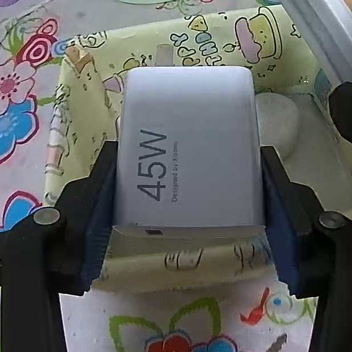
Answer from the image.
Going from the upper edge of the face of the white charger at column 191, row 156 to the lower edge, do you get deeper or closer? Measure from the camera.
closer

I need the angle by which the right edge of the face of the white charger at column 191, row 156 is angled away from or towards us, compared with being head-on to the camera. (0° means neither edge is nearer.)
0 deg

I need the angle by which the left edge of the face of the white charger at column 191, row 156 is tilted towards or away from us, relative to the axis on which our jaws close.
2 deg away from us

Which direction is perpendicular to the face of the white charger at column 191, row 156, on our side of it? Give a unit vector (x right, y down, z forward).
x=-0.04, y=-0.29, z=-0.96

